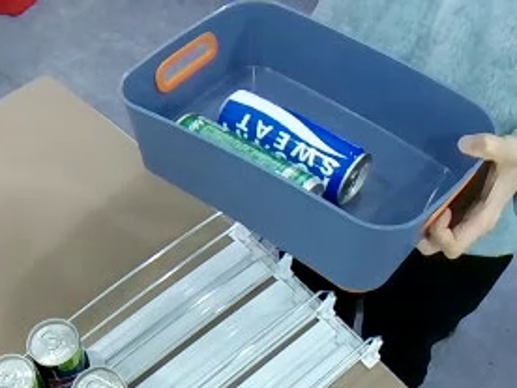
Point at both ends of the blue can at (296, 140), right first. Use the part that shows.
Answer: (366, 180) and (224, 102)
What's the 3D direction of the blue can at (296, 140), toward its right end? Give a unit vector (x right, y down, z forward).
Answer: [0.81, 0.48, -0.33]
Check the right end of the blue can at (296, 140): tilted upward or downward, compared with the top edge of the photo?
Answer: Down.
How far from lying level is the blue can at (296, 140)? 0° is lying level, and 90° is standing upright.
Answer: 1 degree.
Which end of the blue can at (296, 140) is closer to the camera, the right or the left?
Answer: Right.
